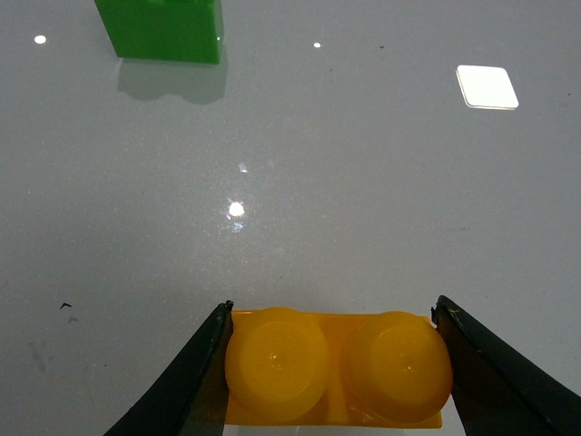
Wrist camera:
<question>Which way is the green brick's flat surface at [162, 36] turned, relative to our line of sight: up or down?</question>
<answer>Down.</answer>
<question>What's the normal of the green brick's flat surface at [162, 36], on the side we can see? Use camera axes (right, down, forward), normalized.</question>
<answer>x=-0.01, y=0.90, z=-0.43</answer>
